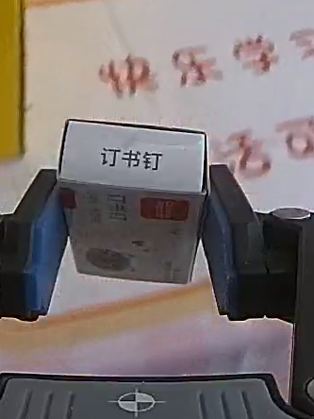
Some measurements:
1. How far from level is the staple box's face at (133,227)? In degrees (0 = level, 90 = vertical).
88°
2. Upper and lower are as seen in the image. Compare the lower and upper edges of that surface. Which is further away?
lower
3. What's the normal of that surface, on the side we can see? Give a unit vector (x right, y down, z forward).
x=-0.07, y=0.79, z=-0.61
